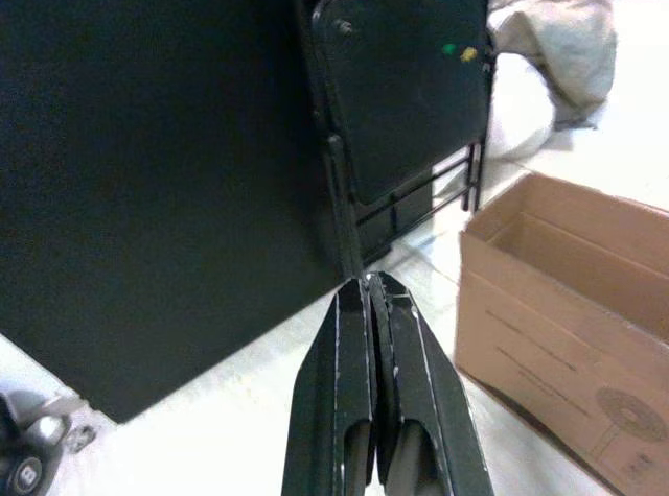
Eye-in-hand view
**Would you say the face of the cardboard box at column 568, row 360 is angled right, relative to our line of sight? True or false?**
False.

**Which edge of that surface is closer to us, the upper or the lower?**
Upper.

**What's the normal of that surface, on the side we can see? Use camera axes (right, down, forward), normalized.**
x=-0.76, y=0.57, z=-0.32

